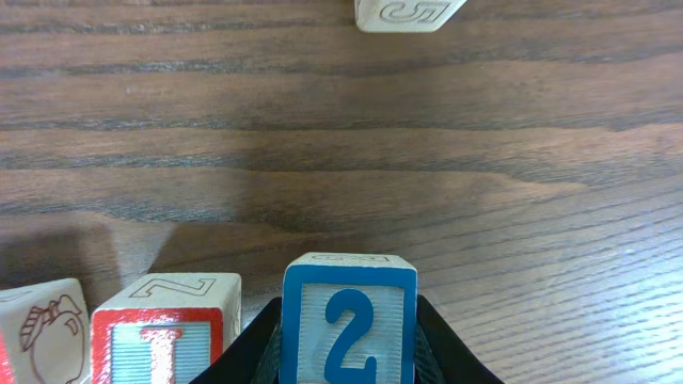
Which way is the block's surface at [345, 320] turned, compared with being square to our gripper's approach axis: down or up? Up.
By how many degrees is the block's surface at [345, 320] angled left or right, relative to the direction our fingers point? 2 degrees right.
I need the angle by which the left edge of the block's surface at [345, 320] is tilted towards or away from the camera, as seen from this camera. 2 degrees towards the camera.
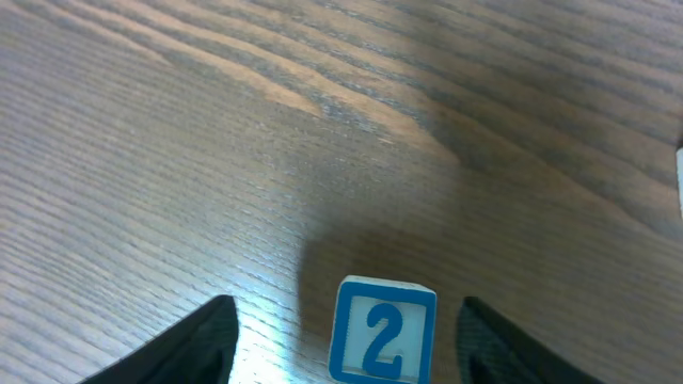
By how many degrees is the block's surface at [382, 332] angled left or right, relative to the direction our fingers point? 4 degrees left.
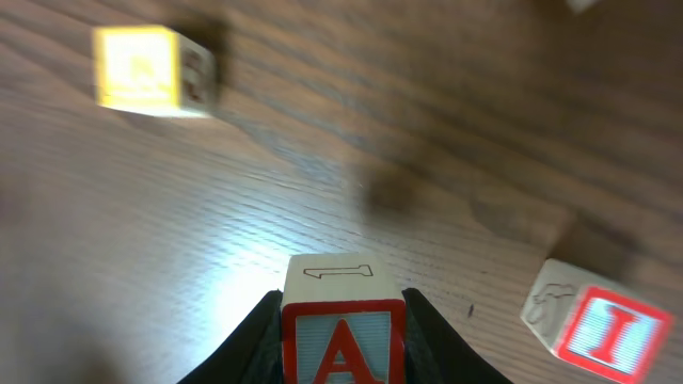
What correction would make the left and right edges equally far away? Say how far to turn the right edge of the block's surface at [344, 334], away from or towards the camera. Turn it 3 degrees towards the camera.
